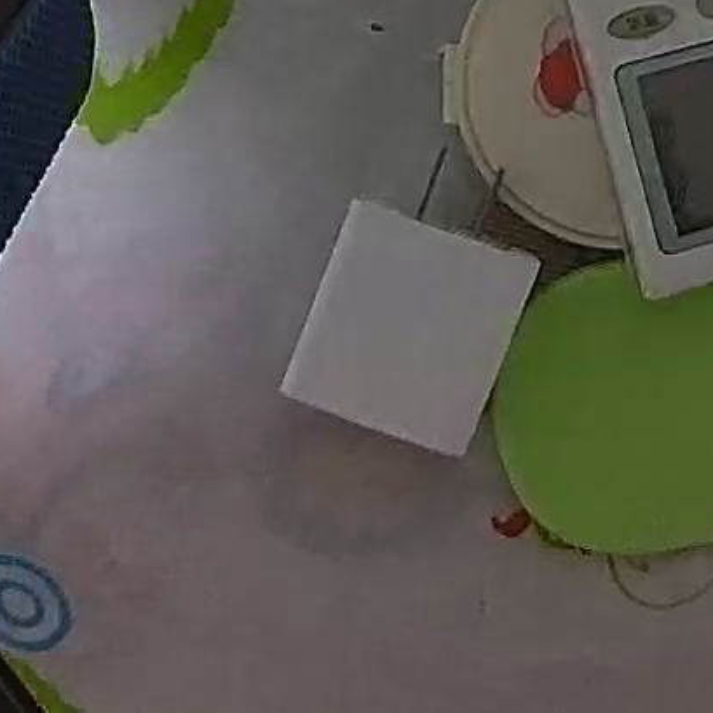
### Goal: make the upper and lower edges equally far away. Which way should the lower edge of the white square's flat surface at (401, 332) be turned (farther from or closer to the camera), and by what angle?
Turn it closer to the camera by 10 degrees

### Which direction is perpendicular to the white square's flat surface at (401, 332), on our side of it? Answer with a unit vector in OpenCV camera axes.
(-0.04, 0.20, -0.98)

